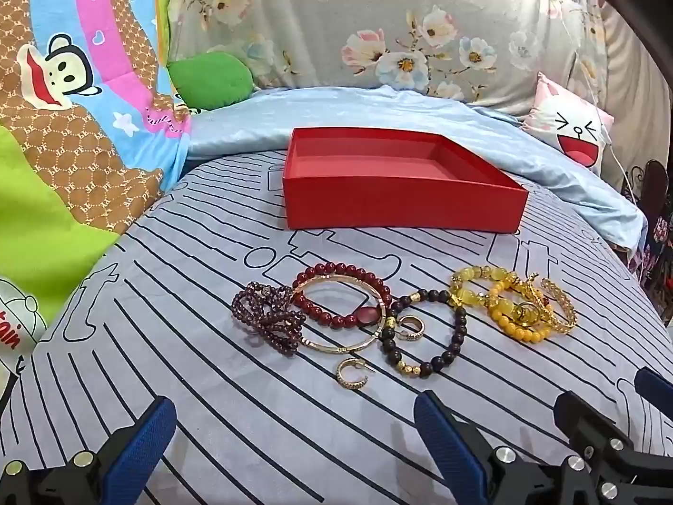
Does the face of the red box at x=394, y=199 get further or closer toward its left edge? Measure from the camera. Closer
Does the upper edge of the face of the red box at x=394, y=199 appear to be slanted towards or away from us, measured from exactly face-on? Towards us
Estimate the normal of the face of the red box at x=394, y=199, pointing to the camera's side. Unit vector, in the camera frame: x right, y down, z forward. (0.07, 0.59, -0.81)
